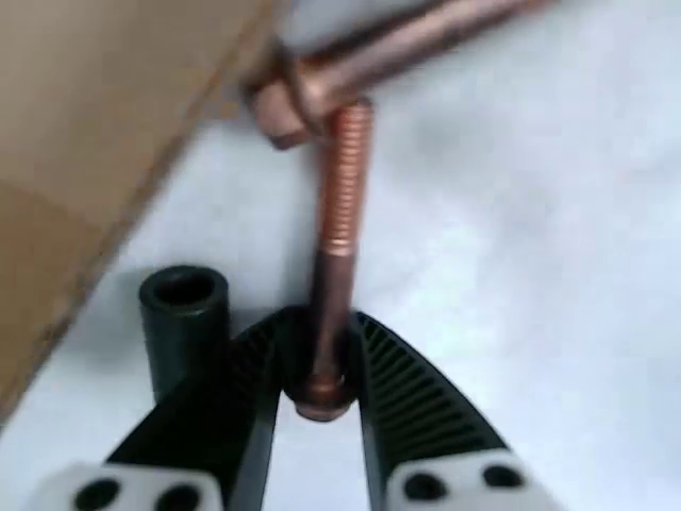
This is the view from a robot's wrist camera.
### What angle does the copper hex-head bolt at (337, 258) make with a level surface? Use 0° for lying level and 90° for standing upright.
12°

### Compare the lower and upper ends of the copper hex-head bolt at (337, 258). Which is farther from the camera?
The lower end

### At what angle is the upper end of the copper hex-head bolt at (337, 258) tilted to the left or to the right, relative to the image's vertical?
6° to the right

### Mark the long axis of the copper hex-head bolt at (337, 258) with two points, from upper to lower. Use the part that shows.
(355, 98) and (319, 420)

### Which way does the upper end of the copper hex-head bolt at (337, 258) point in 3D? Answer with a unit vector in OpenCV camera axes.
[0.11, -0.94, -0.31]

